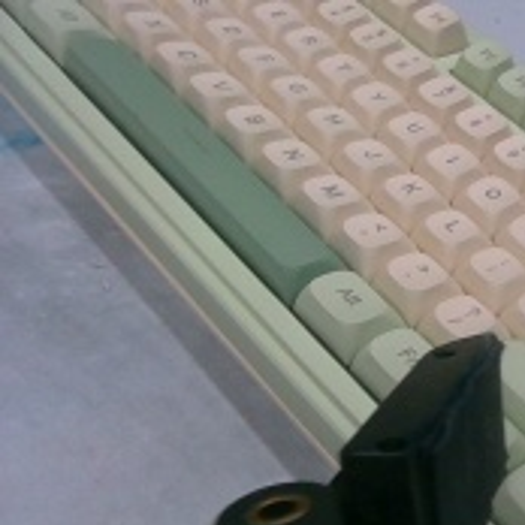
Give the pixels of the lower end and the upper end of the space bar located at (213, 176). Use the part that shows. (318, 286) and (79, 38)
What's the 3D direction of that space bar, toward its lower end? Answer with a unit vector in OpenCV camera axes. x=0.47, y=0.57, z=-0.68
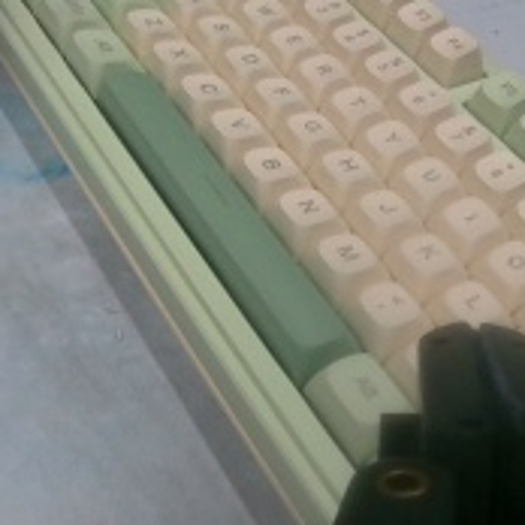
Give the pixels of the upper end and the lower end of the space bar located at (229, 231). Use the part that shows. (108, 72) and (333, 367)
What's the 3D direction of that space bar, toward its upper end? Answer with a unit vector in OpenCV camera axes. x=-0.48, y=-0.64, z=0.60
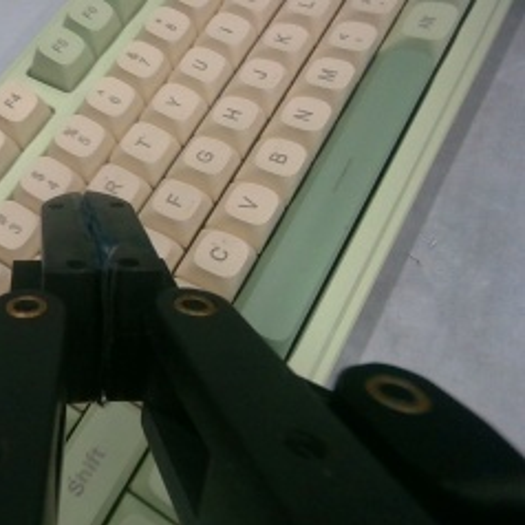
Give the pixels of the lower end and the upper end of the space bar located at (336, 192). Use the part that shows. (257, 343) and (436, 1)
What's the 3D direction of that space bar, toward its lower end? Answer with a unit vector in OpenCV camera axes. x=-0.40, y=0.78, z=-0.48
